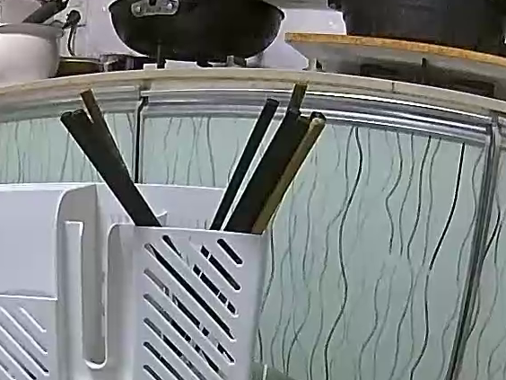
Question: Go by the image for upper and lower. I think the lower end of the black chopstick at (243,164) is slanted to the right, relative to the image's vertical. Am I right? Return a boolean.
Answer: false

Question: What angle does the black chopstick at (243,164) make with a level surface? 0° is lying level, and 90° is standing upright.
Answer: 58 deg

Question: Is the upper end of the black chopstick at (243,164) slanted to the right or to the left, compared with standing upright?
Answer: right

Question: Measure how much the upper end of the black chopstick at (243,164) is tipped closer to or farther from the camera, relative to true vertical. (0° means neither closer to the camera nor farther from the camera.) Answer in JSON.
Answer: {"direction": "closer", "degrees": 29}

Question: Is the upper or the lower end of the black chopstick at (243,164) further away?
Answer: lower

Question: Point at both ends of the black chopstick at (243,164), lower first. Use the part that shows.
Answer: (214,230) and (274,99)

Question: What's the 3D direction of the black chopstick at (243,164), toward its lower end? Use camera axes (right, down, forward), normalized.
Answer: [-0.36, 0.77, 0.52]

